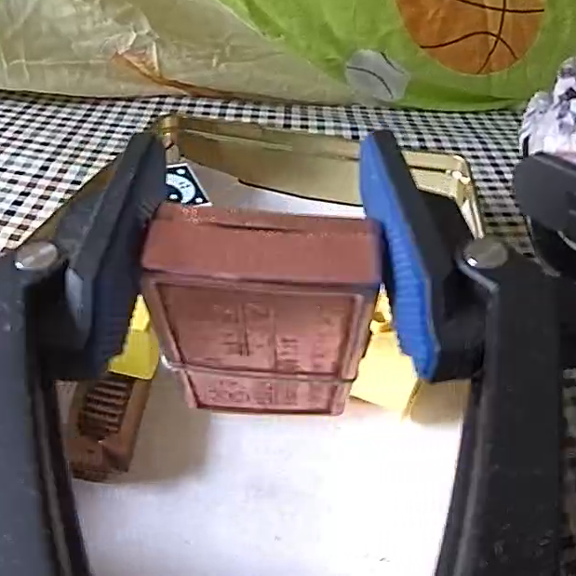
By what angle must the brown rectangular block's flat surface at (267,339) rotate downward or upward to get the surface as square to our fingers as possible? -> turn it 10° up
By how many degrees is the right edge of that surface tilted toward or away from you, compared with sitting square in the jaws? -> 6° toward
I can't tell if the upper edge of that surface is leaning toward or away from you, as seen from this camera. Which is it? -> toward
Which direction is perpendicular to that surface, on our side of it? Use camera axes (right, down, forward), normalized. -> (-0.05, 0.80, -0.59)
